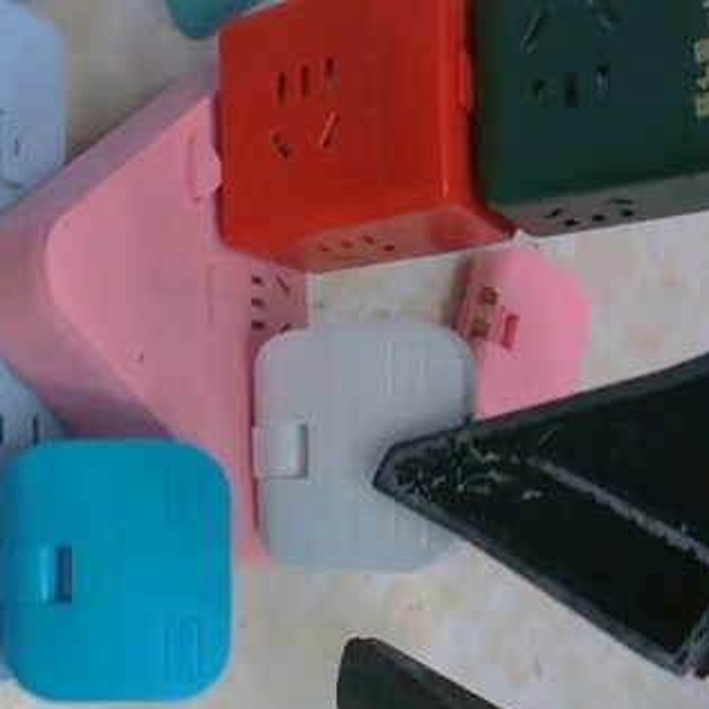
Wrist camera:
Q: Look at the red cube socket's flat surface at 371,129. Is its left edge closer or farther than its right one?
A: farther
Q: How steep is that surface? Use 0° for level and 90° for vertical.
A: 68°
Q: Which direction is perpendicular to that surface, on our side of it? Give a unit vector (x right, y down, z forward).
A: [-0.40, -0.05, -0.91]
